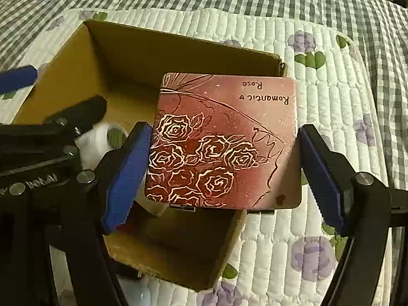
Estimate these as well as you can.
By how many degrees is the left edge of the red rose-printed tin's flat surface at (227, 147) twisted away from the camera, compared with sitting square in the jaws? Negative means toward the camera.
0
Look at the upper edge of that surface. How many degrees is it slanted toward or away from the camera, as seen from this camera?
Away from the camera by 14°.
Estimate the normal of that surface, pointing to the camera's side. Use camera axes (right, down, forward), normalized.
(-0.07, -0.21, -0.97)
